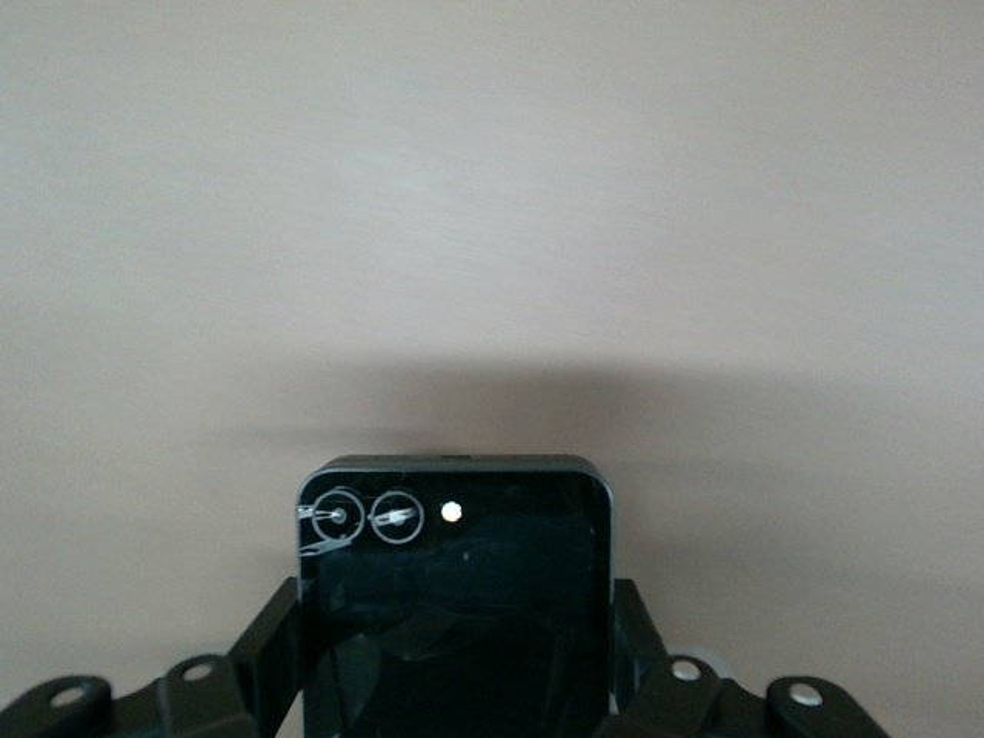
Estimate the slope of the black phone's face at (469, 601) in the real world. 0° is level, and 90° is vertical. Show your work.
Normal (right, down, forward): [0.01, 0.01, -1.00]
Up: [-0.04, 0.11, -0.99]
Result: 7°

